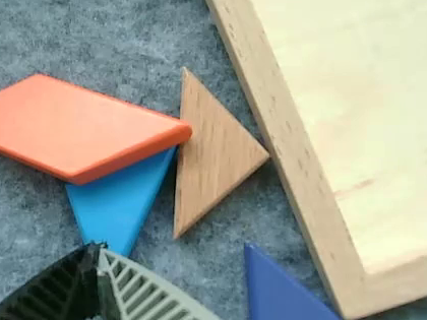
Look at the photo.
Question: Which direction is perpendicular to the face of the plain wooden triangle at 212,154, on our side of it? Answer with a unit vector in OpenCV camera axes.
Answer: (0.02, -0.14, -0.99)

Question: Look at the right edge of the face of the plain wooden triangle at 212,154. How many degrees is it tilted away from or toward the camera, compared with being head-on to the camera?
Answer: 1° away from the camera

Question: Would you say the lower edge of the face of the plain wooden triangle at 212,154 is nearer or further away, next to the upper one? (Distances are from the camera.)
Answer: nearer

